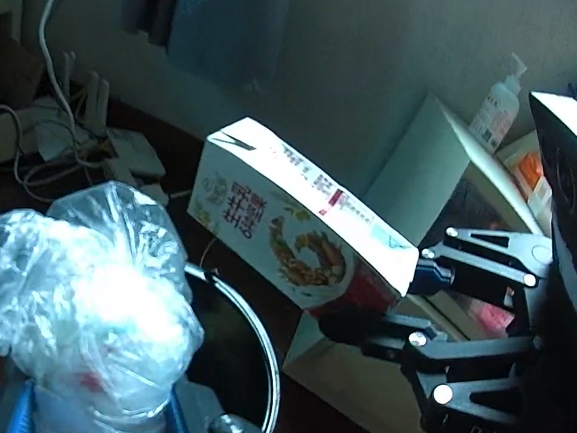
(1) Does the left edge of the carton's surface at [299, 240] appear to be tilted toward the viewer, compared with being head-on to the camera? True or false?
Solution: False.
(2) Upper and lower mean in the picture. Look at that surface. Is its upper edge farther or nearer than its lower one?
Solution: Nearer.
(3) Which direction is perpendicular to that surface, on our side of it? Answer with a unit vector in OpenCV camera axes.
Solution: x=-0.46, y=0.45, z=-0.77
